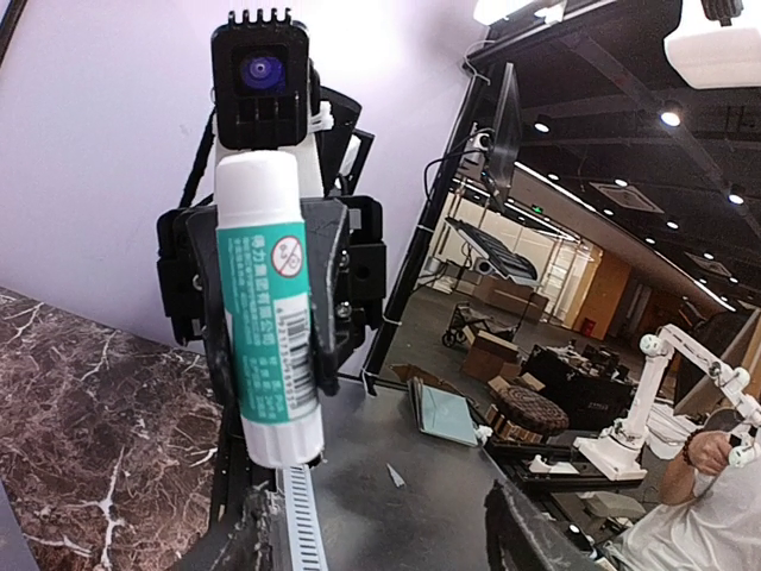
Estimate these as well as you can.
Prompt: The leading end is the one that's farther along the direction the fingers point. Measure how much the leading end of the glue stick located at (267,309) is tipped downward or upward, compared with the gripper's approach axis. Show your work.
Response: Ends: upper (256,151); lower (288,467)
Axis, lower to upper (right, down, forward): x=-0.05, y=-0.99, z=-0.16
Fingers: x=-0.02, y=-0.40, z=0.92
Result: up by 76 degrees

